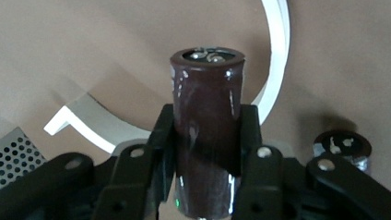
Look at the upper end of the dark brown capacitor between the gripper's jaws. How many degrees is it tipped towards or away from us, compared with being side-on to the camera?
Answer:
Towards by 25 degrees.
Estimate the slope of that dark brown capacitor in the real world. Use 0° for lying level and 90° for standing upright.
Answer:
10 degrees.
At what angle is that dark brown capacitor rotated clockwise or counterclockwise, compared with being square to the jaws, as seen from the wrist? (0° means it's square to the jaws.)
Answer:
CW by 4 degrees.
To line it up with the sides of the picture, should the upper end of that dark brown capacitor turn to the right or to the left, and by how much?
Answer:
Turn it left by 2 degrees.
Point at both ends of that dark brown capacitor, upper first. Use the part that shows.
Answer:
210,47 and 203,219
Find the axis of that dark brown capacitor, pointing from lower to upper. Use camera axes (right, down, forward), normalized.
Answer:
(0.02, -0.93, -0.37)
